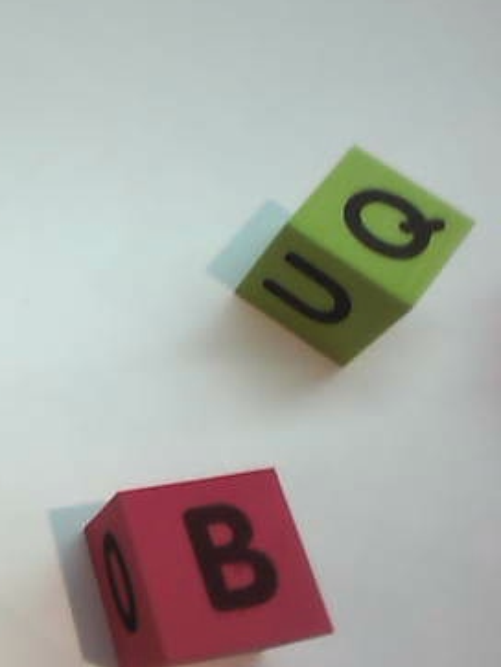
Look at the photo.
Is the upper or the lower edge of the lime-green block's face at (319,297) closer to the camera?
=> upper
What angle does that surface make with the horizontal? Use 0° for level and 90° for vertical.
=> 90°
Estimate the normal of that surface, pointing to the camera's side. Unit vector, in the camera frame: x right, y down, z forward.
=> [-0.51, 0.64, -0.58]
